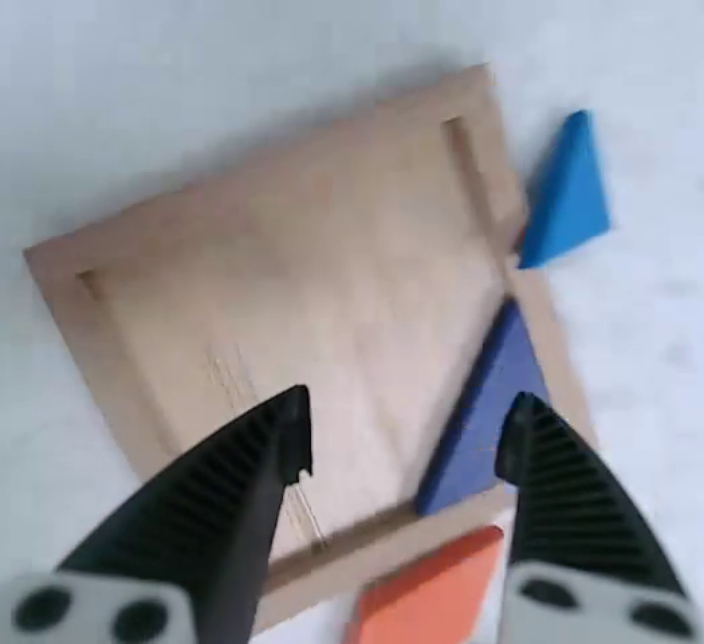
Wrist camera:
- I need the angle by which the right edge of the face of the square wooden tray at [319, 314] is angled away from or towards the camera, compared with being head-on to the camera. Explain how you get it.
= Normal (right, down, forward): [0.17, 0.19, -0.97]
Result: 7 degrees away.
